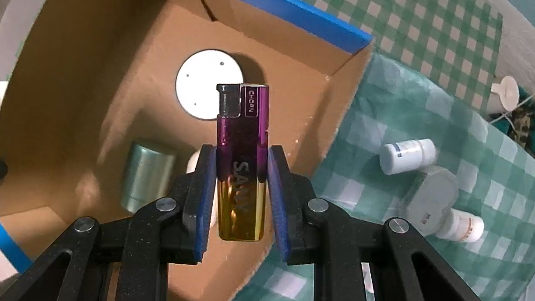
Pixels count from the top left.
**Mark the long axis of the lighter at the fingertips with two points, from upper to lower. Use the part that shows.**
column 242, row 83 and column 244, row 241

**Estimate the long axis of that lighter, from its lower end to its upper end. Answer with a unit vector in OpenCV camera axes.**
x=-0.01, y=-0.99, z=-0.13

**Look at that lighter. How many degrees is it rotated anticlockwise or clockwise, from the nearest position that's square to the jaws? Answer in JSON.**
{"direction": "anticlockwise", "degrees": 1}

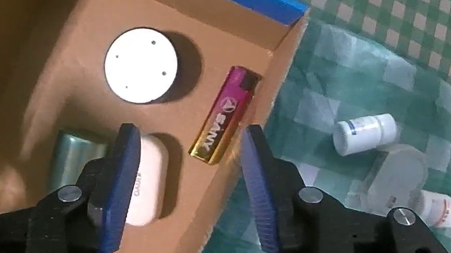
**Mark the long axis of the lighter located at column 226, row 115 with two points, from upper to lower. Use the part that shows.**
column 246, row 68 and column 204, row 162

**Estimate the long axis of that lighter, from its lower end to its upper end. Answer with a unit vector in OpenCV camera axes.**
x=0.41, y=-0.91, z=-0.06

